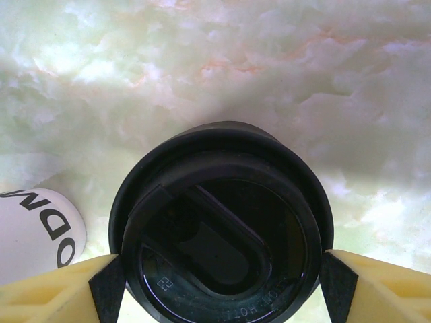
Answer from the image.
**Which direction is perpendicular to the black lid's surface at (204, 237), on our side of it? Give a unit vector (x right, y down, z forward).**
x=0.02, y=0.22, z=-0.98

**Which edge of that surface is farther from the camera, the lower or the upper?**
Lower

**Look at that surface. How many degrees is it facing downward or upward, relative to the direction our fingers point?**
Up by 12 deg

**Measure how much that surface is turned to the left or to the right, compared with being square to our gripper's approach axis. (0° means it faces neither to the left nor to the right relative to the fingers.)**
Right by 2 deg

